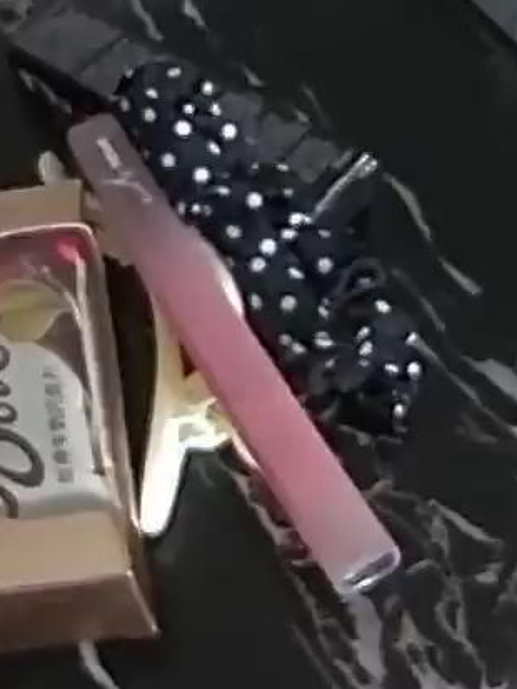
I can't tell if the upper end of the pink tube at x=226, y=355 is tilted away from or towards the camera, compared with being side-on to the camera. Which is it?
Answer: Away.
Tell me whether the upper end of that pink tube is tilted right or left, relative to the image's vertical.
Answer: Left.
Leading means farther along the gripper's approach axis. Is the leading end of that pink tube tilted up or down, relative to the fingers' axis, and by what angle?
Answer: Up by 24°.
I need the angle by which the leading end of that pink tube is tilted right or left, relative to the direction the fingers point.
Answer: Left by 30°.
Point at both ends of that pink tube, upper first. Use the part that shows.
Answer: x=86, y=120 and x=373, y=585
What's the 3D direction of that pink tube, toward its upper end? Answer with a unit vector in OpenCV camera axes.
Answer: (-0.46, -0.72, 0.52)
